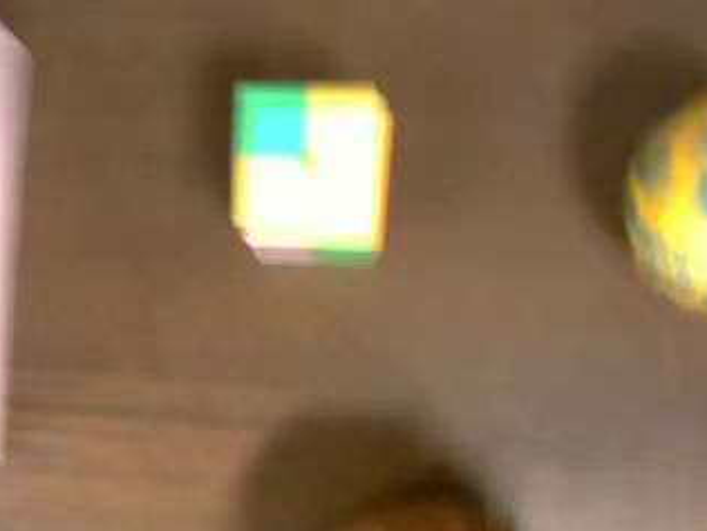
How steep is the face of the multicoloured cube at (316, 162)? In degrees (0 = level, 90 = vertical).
1°
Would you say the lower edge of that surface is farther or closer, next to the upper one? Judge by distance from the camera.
closer
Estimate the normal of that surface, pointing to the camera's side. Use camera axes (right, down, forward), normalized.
(0.03, -0.11, -0.99)
